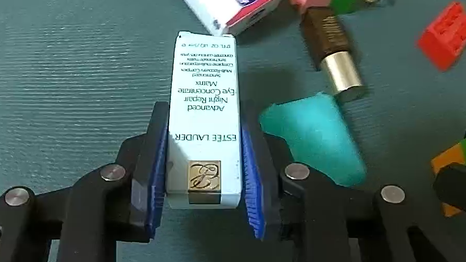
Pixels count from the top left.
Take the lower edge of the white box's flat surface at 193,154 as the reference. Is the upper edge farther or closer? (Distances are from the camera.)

Farther

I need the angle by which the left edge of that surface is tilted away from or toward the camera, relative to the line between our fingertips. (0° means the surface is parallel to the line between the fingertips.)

Toward by 1°

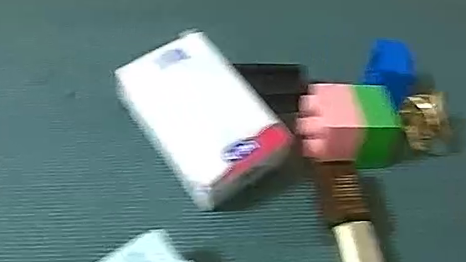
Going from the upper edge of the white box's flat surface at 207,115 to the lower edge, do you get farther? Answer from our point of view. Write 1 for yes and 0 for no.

0

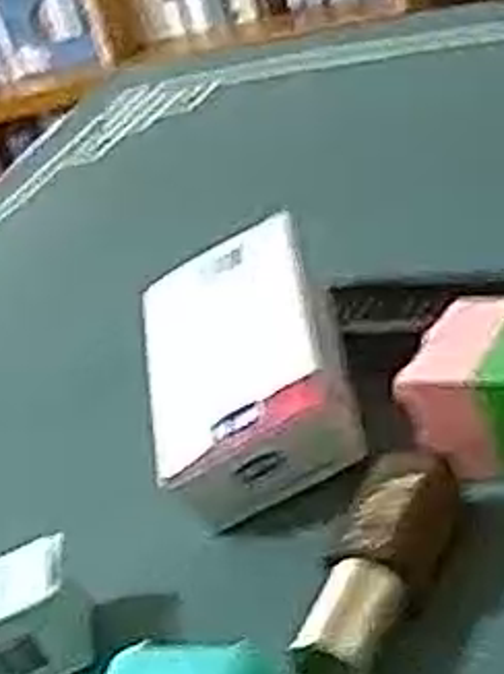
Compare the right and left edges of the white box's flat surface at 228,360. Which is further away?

Left

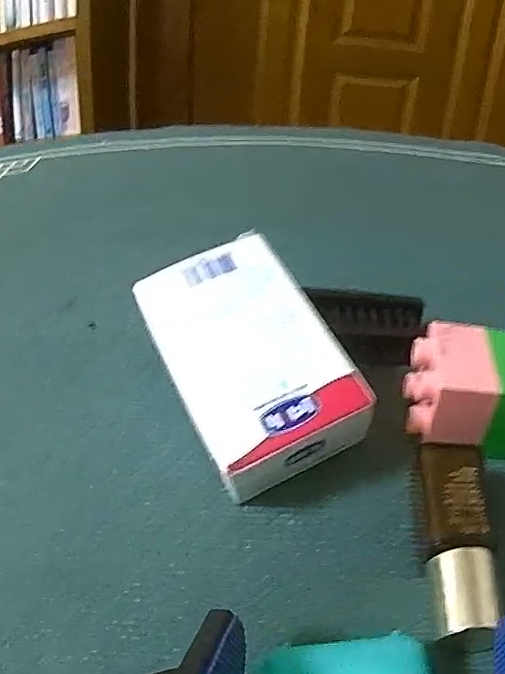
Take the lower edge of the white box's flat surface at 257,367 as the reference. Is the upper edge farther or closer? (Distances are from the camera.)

Farther

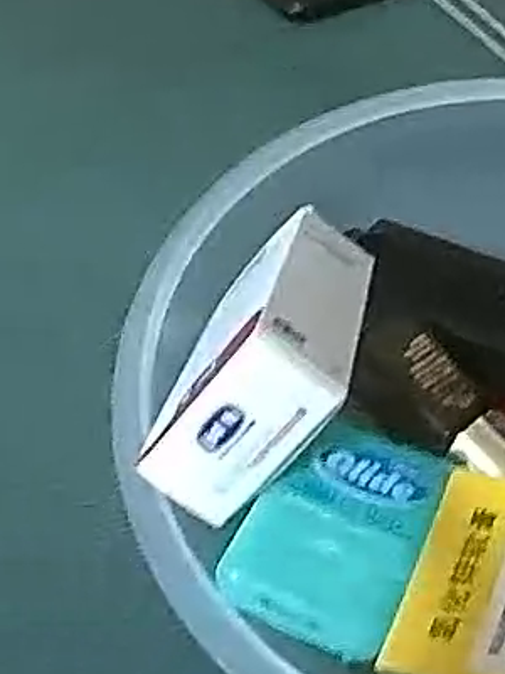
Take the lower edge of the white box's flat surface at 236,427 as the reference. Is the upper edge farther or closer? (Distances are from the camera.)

Closer

